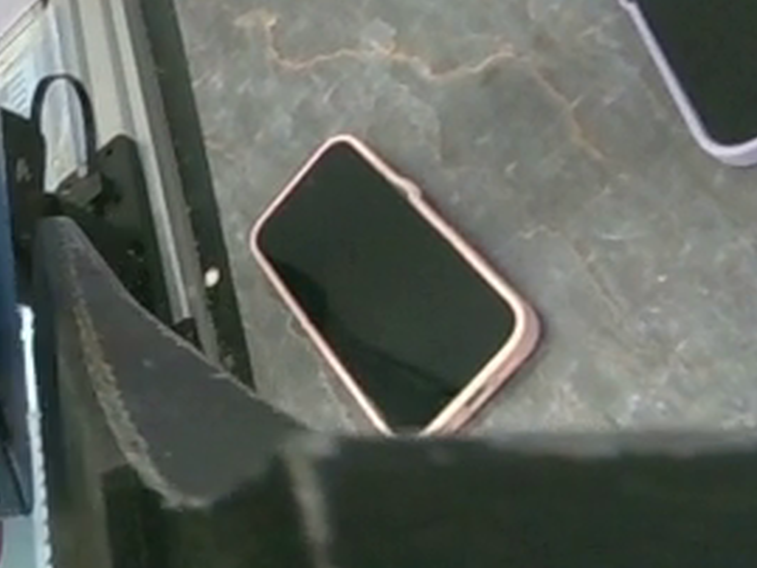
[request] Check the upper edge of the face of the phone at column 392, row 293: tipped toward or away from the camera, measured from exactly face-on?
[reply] away from the camera
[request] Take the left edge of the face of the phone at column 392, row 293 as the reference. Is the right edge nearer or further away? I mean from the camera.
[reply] nearer
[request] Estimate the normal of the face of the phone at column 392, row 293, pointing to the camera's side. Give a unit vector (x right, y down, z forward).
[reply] (-0.59, -0.35, -0.73)
